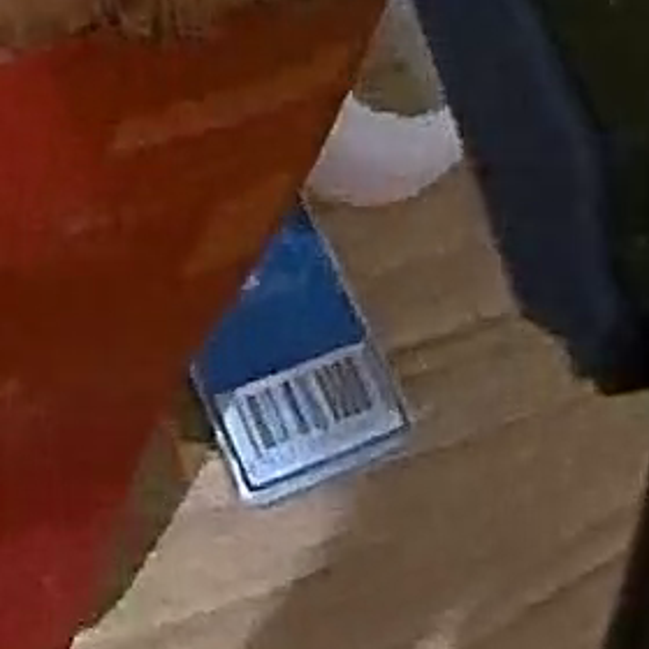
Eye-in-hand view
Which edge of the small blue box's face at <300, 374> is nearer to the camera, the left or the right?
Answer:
left
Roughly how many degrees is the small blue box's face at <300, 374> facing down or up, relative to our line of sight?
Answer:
11° up
